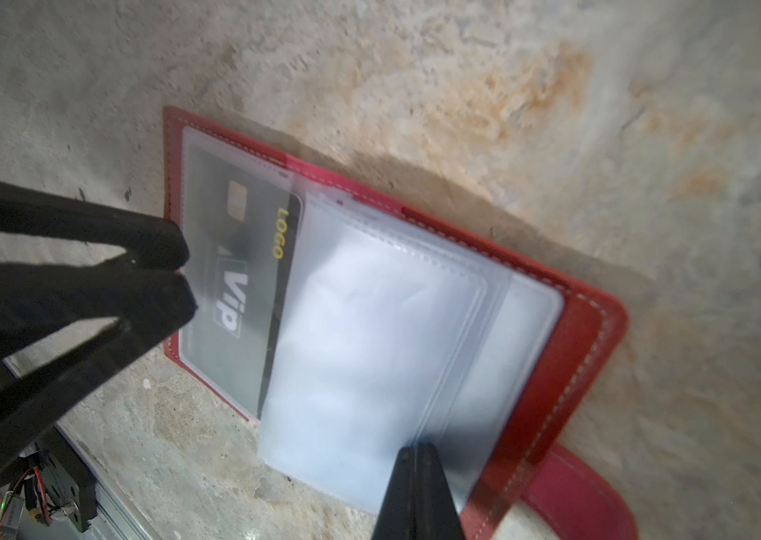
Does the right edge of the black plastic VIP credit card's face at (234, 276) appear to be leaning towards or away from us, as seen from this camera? towards us
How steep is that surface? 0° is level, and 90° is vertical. 1 degree
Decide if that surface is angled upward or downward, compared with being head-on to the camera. downward
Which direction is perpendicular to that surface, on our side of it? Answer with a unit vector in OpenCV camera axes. [-0.52, 0.15, -0.84]
